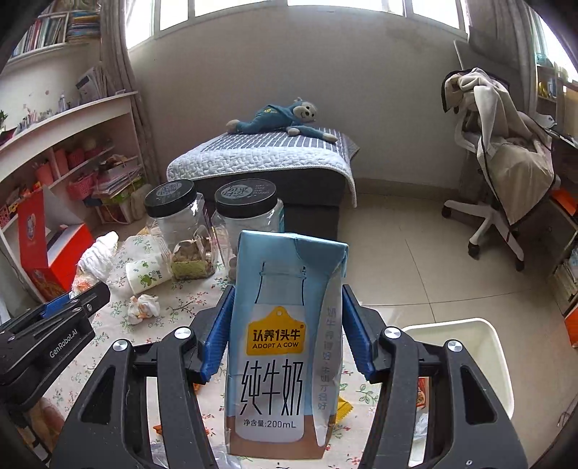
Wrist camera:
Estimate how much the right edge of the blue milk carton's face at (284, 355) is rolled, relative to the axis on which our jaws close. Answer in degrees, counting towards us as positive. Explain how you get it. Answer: Normal (right, down, forward): (0.22, -0.35, -0.91)
Line between the fingertips: (1.00, 0.00, 0.00)
Result: -13
